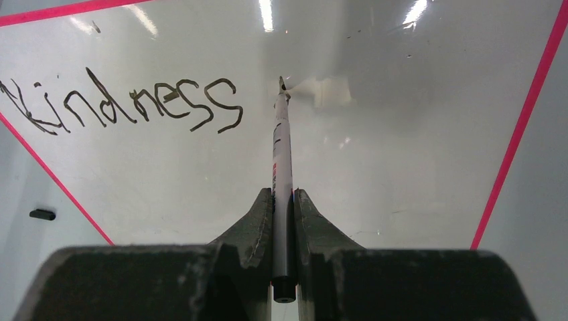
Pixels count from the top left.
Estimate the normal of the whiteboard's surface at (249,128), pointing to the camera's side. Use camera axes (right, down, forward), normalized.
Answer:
(-0.15, 0.61, -0.78)
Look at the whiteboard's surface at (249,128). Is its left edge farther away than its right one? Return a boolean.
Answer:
true
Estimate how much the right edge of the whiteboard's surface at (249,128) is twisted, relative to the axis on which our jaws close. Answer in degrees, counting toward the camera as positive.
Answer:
8
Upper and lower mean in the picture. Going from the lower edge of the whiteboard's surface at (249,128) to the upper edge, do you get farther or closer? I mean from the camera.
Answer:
closer
